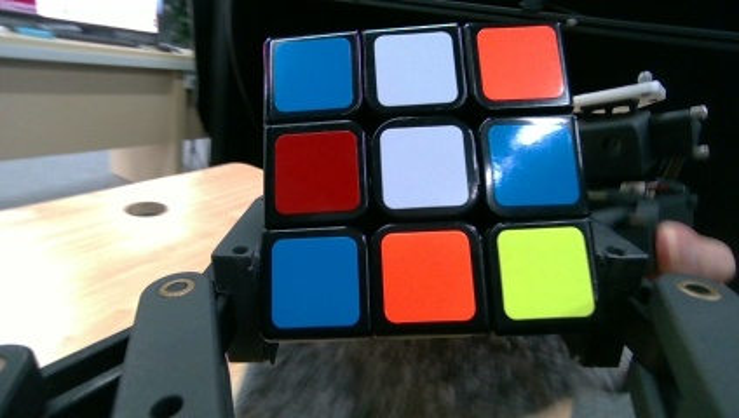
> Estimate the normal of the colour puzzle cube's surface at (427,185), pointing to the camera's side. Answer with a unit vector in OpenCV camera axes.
(-0.09, -0.12, -0.99)
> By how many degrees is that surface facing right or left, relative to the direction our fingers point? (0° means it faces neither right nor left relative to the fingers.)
left by 6°
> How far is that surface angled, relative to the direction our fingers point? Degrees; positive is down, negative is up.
-25
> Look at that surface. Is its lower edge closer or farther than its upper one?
closer
